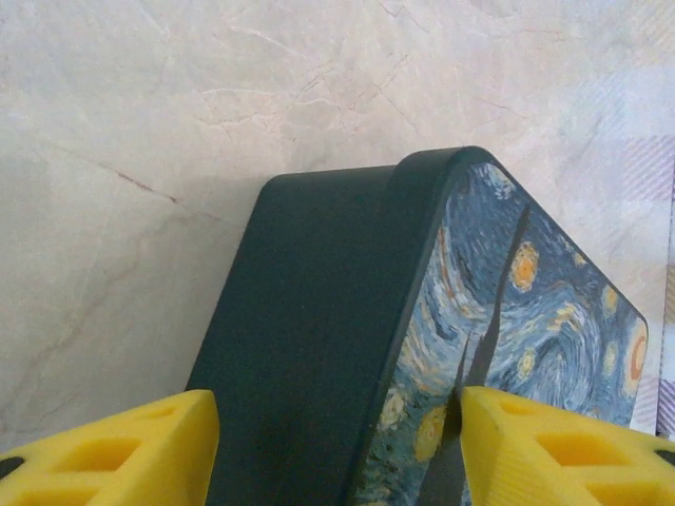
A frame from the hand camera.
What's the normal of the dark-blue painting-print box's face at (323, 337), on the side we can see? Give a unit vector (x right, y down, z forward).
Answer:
(-0.71, -0.34, -0.61)
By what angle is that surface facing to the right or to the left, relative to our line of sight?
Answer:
49° left
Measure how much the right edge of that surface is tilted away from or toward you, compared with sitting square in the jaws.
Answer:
46° toward
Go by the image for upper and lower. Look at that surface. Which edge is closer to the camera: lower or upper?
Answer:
lower
